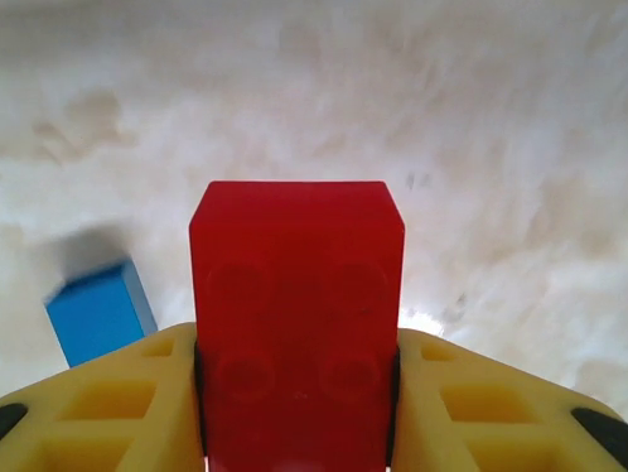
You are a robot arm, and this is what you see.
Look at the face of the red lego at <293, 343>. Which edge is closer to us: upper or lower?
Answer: The upper edge
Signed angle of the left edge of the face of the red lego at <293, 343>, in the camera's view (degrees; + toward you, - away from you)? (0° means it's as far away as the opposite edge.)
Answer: 2
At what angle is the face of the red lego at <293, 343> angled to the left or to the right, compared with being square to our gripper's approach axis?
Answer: 2° to the right
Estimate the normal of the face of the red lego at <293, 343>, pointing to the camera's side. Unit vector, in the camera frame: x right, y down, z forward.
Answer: [0.06, 0.32, -0.95]
